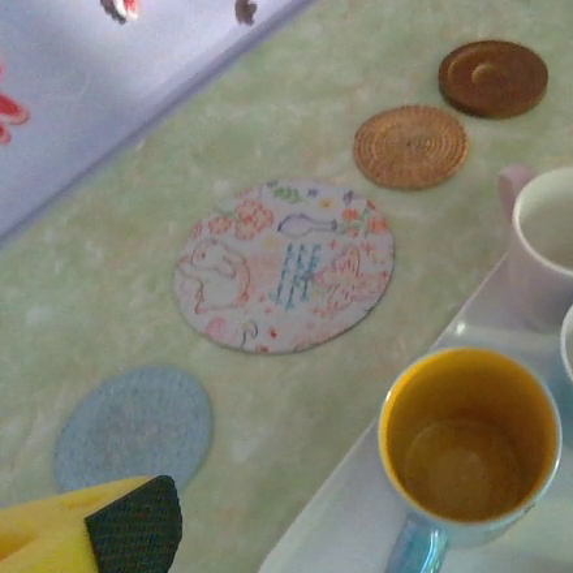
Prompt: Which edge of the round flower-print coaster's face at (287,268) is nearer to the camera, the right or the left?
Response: Right.

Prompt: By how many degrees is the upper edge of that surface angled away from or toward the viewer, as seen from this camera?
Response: Away by 35°.

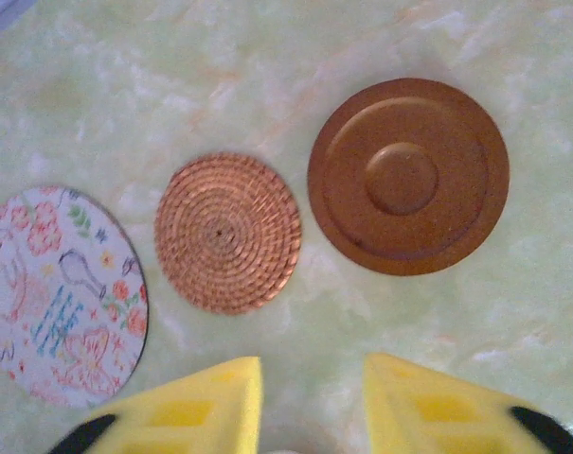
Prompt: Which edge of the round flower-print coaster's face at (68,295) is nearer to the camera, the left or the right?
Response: Right.

